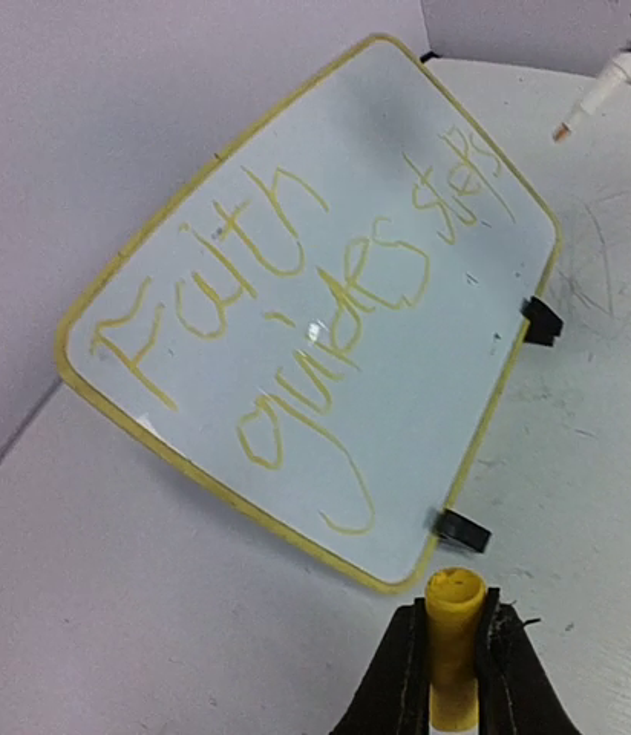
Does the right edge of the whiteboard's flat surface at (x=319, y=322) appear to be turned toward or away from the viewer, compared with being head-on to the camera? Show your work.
Normal (right, down, forward): [0.44, -0.16, -0.89]
Result: away from the viewer
